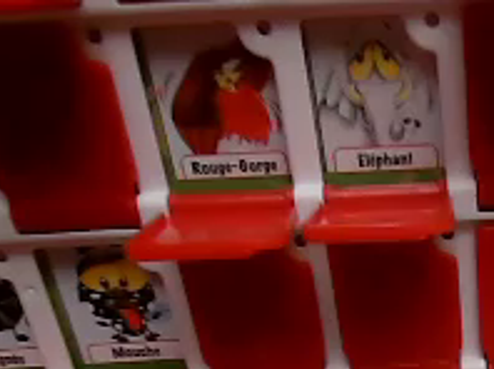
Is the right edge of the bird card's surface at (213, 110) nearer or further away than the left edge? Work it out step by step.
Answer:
Normal (right, down, forward): x=-0.19, y=0.24, z=-0.95
Result: Nearer.
